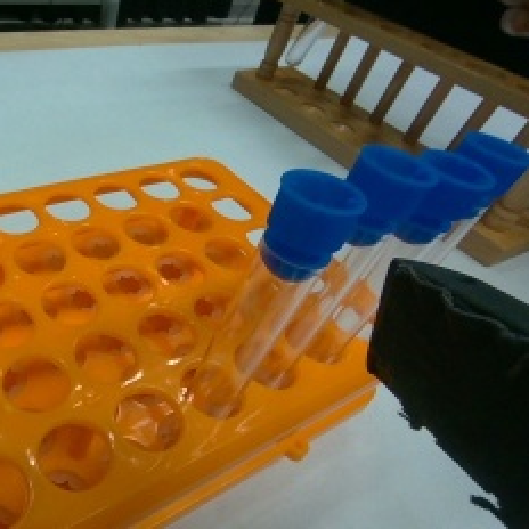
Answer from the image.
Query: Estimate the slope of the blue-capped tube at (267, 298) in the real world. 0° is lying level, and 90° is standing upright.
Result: 85 degrees
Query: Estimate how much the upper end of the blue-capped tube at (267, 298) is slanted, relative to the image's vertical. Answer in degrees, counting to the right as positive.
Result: 29
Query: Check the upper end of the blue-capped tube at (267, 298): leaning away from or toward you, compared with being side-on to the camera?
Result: Toward
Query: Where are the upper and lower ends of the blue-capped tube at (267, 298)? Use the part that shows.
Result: (335, 178) and (203, 412)
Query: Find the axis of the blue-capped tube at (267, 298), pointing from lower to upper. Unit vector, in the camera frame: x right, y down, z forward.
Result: x=0.33, y=-0.67, z=-0.67
